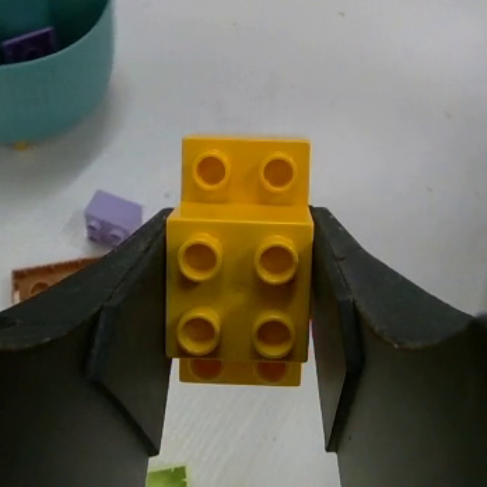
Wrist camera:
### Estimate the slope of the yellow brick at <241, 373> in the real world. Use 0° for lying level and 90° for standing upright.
14°

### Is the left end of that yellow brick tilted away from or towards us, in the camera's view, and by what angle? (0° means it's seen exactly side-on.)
5° away

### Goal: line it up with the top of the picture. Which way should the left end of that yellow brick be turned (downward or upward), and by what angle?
turn it 2° down

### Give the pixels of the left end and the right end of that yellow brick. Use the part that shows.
<180, 371> and <301, 375>

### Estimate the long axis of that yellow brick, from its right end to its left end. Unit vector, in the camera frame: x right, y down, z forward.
[-1.00, -0.02, 0.09]

